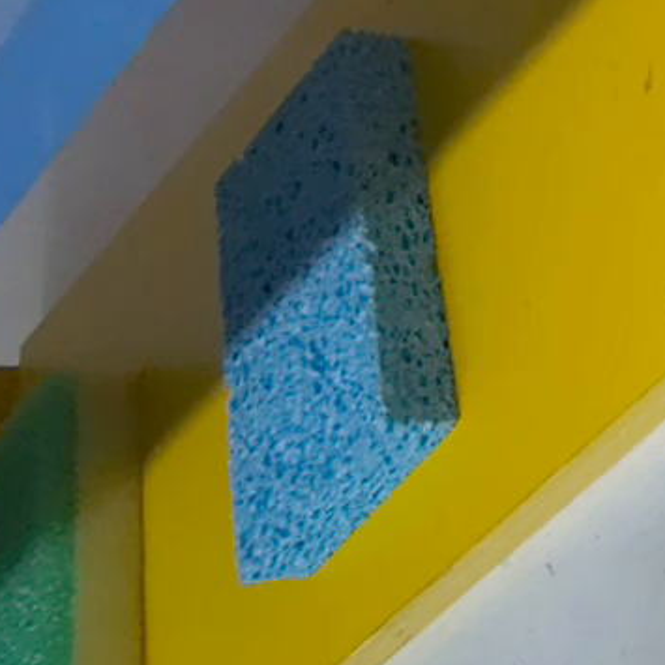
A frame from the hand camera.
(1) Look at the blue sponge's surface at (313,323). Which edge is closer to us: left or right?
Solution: The right edge.
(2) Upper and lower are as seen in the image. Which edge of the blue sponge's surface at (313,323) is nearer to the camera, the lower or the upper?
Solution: The lower edge.
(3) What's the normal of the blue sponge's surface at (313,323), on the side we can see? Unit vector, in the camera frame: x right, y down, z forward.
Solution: (-0.92, -0.08, -0.37)
